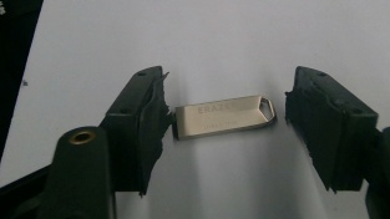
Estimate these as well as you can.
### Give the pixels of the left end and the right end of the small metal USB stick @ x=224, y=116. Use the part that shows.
x=175, y=123 and x=274, y=110

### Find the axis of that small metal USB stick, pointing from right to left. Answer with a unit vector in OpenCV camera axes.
[-0.99, 0.13, -0.02]

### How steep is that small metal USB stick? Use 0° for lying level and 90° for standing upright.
0 deg

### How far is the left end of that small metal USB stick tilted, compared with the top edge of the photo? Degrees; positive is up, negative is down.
-8

